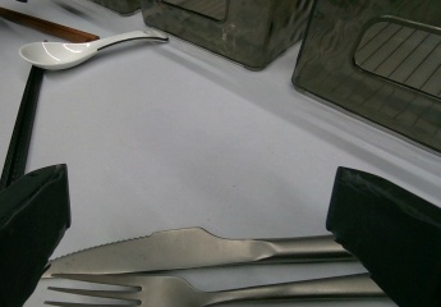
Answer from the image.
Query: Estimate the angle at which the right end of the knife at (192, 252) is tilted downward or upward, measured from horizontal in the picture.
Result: 3° upward
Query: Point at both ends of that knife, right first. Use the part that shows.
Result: (350, 244) and (44, 259)
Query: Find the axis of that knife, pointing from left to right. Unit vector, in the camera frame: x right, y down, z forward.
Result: (0.99, -0.08, 0.08)
